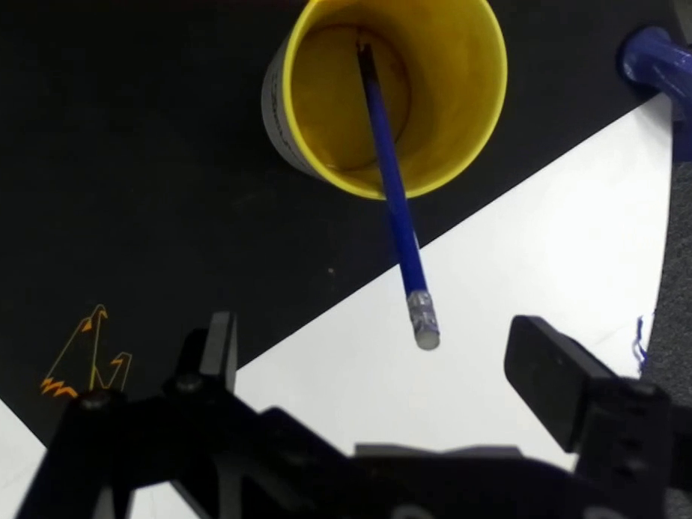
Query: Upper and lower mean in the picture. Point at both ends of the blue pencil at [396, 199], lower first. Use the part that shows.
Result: [430, 349] and [361, 41]
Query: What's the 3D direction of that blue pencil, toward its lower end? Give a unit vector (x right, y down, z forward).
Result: [0.10, 0.79, -0.61]
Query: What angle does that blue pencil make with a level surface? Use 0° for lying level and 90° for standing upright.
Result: 52 deg
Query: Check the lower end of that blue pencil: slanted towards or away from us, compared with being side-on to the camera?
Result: towards
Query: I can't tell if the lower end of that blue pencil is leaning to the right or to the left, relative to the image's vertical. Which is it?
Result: right
